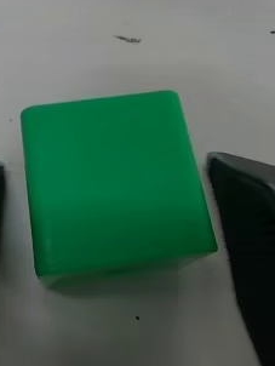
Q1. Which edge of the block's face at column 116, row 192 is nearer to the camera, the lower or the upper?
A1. Lower

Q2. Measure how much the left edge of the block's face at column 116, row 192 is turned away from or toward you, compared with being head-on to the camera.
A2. Toward by 3 degrees

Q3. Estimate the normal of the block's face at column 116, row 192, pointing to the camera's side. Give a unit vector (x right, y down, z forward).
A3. x=0.09, y=-0.30, z=-0.95

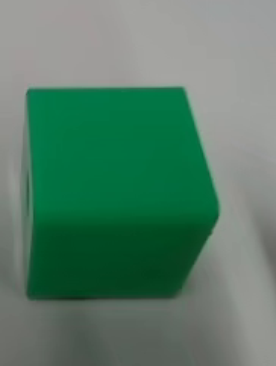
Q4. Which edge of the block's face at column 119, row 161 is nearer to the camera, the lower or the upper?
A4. Lower

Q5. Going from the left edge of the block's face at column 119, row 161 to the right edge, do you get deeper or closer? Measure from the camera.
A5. Deeper

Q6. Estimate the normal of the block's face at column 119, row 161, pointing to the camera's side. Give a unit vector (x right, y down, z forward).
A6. x=0.21, y=-0.57, z=-0.79

